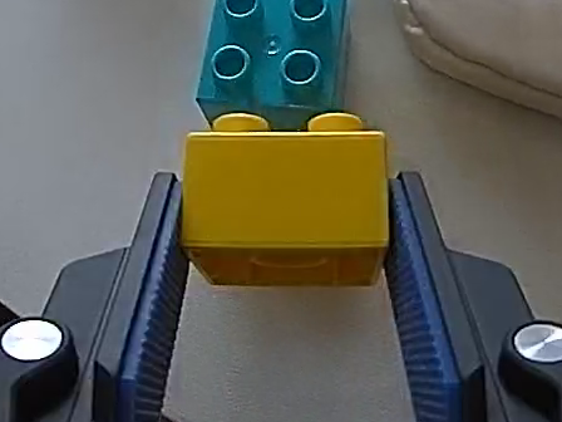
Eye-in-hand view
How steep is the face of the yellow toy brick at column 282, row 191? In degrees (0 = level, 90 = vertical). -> 4 degrees
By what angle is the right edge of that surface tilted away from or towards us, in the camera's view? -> towards us by 4 degrees
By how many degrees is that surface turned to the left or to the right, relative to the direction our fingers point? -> to the left by 5 degrees
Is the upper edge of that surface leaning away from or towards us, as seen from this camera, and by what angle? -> away from us by 15 degrees
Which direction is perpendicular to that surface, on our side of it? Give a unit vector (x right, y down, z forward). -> x=-0.06, y=-0.23, z=-0.97
